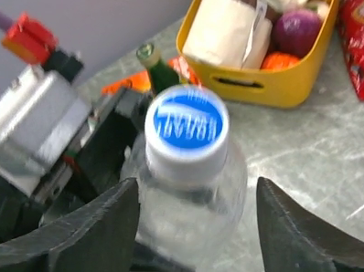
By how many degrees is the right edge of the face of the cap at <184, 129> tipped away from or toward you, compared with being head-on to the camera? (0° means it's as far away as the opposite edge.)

0 deg

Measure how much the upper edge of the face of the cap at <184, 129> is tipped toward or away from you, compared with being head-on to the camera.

away from me by 23 deg

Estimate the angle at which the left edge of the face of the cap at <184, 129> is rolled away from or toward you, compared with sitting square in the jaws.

toward me by 4 deg

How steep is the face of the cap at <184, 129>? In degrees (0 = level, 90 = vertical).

22 deg

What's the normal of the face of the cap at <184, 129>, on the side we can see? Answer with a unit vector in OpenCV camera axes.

[0.00, -0.37, -0.93]

